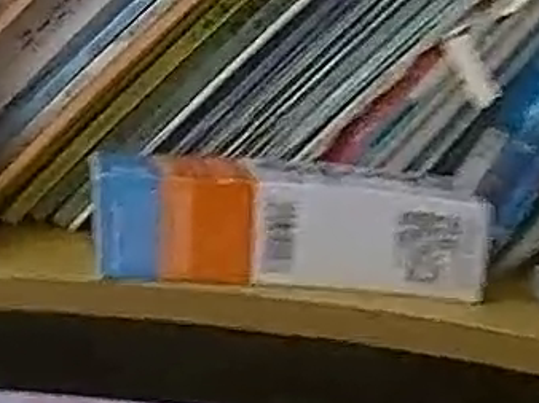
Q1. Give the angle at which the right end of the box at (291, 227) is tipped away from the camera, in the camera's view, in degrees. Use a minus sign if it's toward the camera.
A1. 11

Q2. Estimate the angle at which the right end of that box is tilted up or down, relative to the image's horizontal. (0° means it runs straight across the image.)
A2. down by 3 degrees

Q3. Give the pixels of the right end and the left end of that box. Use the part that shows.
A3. (489, 245) and (93, 221)

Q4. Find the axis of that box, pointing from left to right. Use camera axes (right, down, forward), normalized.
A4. x=0.99, y=0.02, z=0.16

